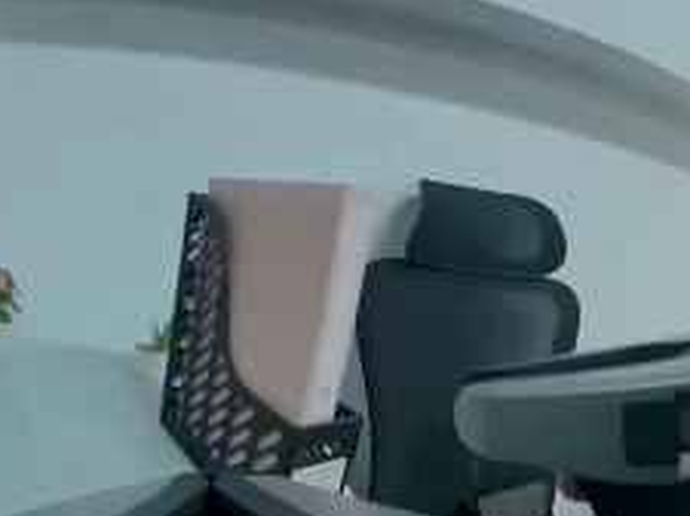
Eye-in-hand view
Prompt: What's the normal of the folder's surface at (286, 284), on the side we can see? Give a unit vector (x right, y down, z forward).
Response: (-0.69, -0.06, -0.72)

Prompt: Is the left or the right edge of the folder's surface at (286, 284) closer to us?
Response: The right edge

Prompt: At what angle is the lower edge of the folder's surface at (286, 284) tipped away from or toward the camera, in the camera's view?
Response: 3° toward the camera

